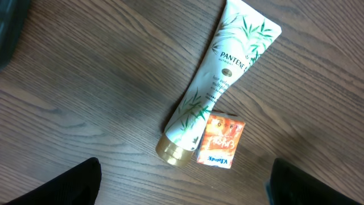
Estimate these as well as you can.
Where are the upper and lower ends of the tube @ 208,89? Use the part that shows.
256,9 and 165,161

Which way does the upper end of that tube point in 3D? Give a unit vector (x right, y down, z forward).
(0.50, -0.86, -0.11)

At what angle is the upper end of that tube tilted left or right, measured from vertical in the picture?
right by 31 deg

